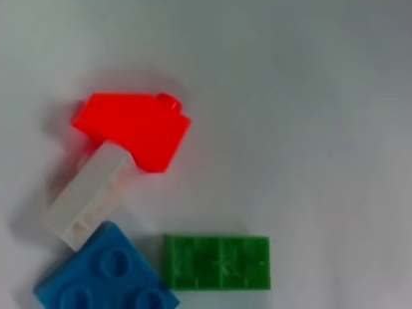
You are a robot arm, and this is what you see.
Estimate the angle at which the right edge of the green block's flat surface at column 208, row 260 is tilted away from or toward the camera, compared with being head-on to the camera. 16° away from the camera
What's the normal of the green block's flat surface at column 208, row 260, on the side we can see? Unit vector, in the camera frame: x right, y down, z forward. [0.27, -0.16, -0.95]
